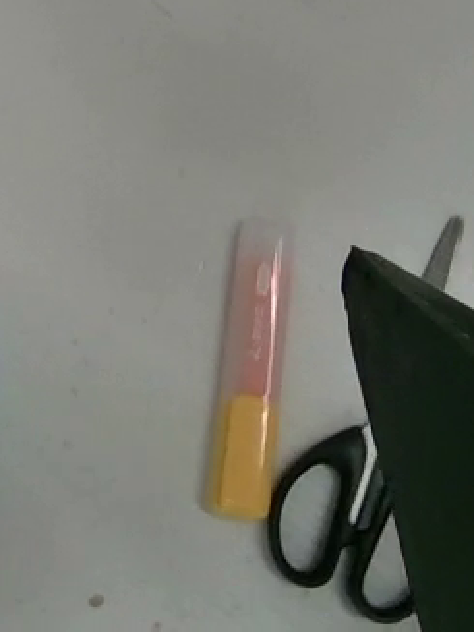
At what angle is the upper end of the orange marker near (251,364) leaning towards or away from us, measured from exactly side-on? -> away by 11°
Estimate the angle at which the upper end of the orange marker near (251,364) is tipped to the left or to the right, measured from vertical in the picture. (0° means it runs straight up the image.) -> right by 6°
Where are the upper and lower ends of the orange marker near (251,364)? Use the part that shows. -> (267,221) and (234,517)
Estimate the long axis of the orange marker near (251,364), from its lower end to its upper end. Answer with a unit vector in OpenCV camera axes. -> [0.13, -0.96, 0.24]
